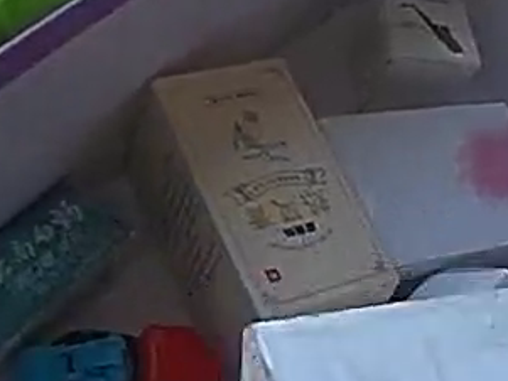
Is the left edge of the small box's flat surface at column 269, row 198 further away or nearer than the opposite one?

Nearer.

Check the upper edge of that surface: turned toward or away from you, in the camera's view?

Away.

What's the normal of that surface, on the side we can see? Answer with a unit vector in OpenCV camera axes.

[0.26, -0.54, -0.80]

